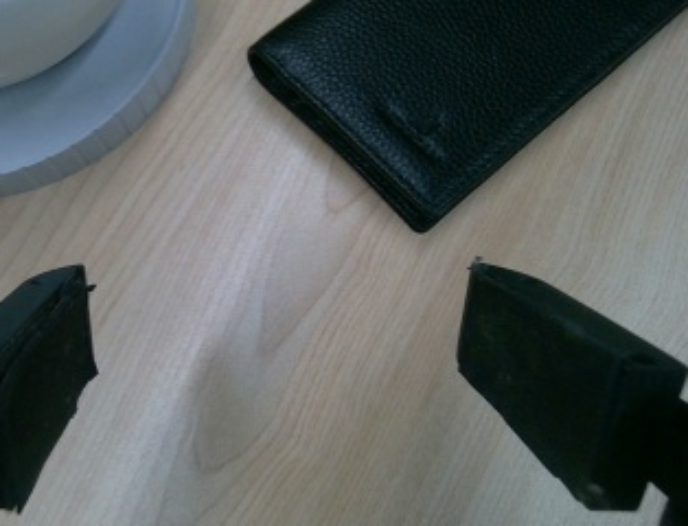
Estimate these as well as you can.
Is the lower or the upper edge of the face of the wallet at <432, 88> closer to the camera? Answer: The lower edge.
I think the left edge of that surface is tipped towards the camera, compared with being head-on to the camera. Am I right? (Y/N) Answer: Y
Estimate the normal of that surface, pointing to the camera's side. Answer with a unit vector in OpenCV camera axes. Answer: [0.16, -0.27, -0.95]
